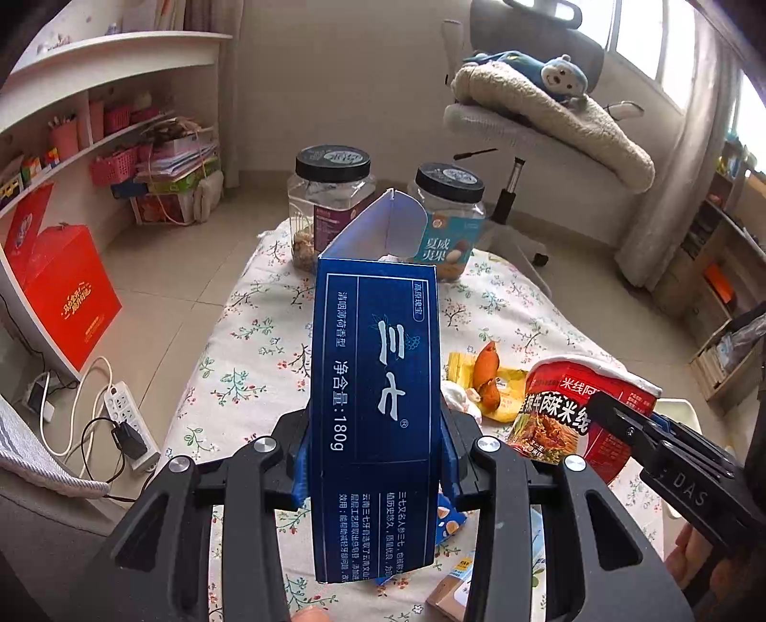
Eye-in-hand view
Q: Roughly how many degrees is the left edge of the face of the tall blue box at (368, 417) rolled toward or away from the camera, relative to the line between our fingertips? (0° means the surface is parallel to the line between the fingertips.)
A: 8° toward.
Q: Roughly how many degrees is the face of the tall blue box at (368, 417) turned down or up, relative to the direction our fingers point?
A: 24° up.
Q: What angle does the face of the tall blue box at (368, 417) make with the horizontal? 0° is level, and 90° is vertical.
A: 34°.
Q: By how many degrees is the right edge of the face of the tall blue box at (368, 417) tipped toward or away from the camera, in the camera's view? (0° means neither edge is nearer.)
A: 7° away.
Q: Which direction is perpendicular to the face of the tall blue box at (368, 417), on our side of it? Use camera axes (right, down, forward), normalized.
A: [0.16, -0.17, -0.97]
